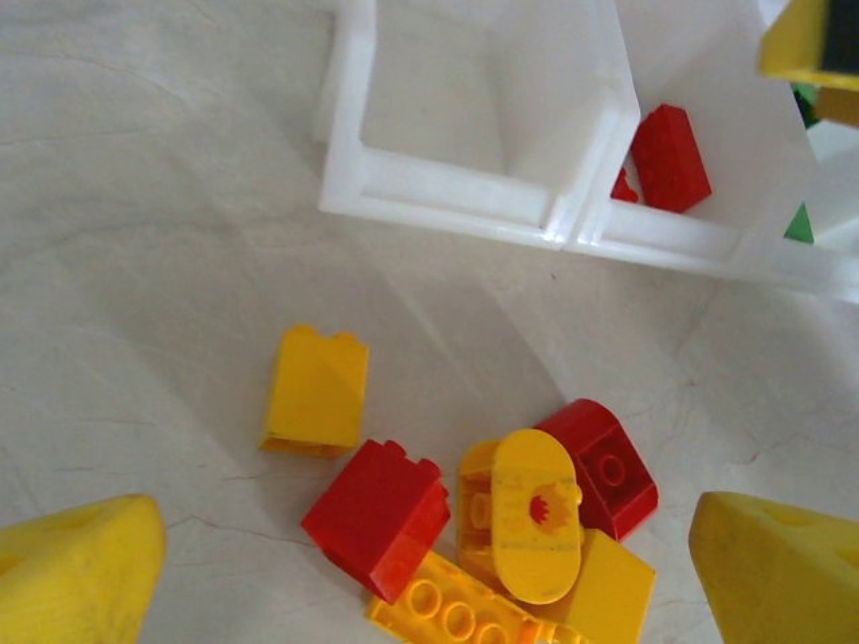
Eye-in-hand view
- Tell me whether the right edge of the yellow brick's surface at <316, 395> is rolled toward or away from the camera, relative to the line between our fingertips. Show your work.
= Normal (right, down, forward): x=0.37, y=-0.35, z=-0.86
Line between the fingertips: x=1.00, y=-0.01, z=0.01
Result: Away.
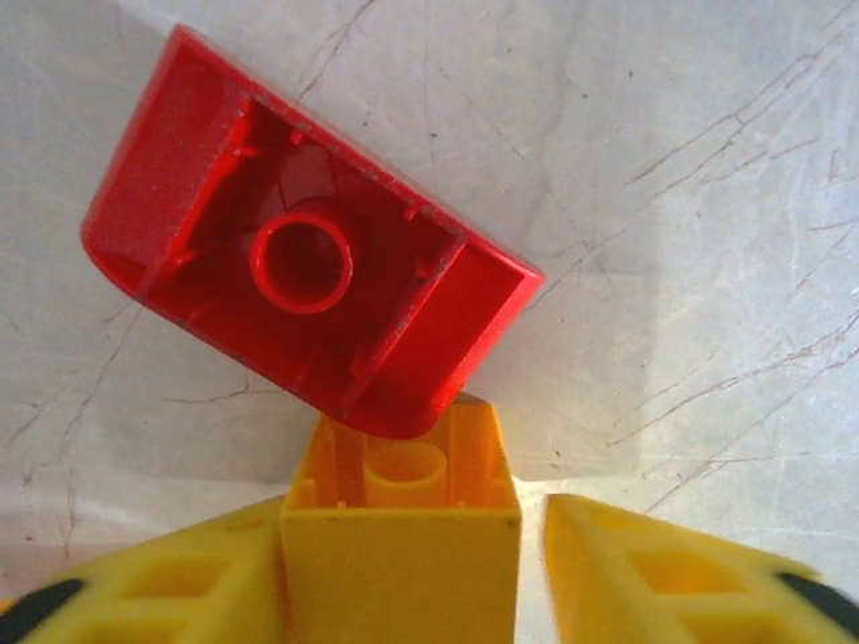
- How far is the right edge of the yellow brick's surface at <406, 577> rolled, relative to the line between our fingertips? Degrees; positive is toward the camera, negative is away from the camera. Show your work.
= Normal (right, down, forward): x=-0.06, y=0.23, z=-0.97
Line between the fingertips: x=1.00, y=-0.01, z=0.01
Result: 4
